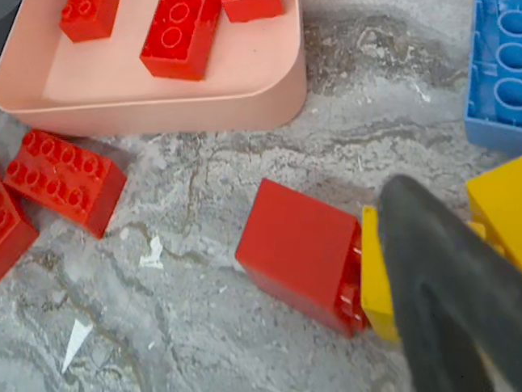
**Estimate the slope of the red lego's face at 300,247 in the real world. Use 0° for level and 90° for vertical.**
0 deg

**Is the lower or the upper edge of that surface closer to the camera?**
Lower

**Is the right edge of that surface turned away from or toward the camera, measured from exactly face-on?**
Toward

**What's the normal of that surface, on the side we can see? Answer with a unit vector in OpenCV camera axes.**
(-0.27, -0.38, -0.89)

